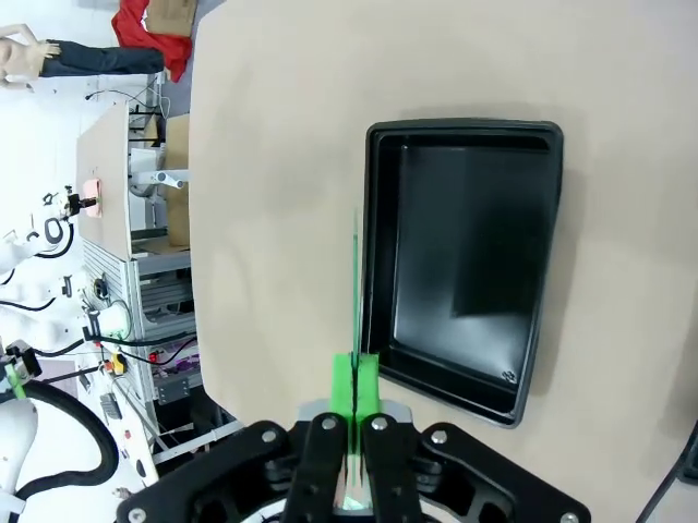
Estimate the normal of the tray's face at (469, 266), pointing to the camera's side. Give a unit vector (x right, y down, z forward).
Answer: [-0.67, 0.12, -0.73]
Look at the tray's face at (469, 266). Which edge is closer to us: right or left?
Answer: the right edge
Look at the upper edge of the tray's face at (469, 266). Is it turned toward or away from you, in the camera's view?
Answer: toward me
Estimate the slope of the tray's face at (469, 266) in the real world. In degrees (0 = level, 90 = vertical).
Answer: 1°
